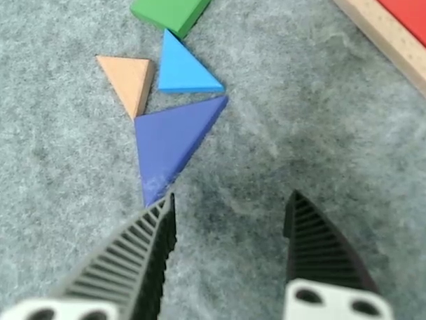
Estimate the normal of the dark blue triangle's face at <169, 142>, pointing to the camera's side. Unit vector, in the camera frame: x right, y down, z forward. x=-0.19, y=-0.20, z=-0.96
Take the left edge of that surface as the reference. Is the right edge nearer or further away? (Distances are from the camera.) Nearer.
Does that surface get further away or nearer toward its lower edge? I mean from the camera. Nearer.
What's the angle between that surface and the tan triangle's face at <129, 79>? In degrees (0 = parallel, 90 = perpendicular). 7 degrees.
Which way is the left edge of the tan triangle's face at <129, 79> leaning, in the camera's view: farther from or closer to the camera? Farther.
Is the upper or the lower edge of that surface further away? Upper.
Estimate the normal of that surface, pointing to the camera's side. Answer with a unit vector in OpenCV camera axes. x=-0.30, y=-0.14, z=-0.95
